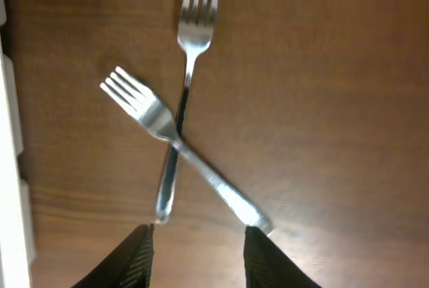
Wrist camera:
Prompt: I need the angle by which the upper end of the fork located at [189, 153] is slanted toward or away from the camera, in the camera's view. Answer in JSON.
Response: {"direction": "toward", "degrees": 11}

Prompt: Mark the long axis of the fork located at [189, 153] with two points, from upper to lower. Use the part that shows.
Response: [110, 73] and [268, 234]

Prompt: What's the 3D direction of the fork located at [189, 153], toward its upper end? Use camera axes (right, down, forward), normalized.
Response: (-0.68, -0.71, -0.20)

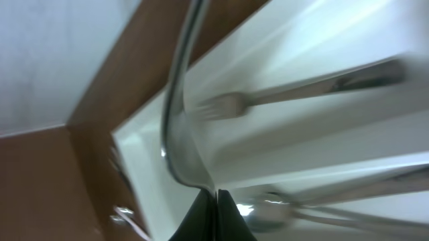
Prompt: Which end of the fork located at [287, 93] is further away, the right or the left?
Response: the left end

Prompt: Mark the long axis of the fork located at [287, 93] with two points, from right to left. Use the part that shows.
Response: [405, 68] and [198, 112]

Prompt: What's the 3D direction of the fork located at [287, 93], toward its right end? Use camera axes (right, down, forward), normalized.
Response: (0.72, -0.12, -0.69)

